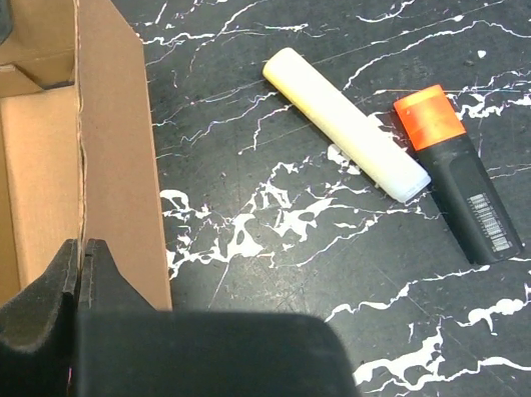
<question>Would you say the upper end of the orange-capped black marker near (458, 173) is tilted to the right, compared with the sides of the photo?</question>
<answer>no</answer>
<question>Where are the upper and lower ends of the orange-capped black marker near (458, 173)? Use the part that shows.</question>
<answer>(418, 92) and (501, 261)</answer>
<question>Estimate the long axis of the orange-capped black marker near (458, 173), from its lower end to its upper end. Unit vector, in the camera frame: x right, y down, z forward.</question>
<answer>[-0.36, -0.93, 0.04]</answer>
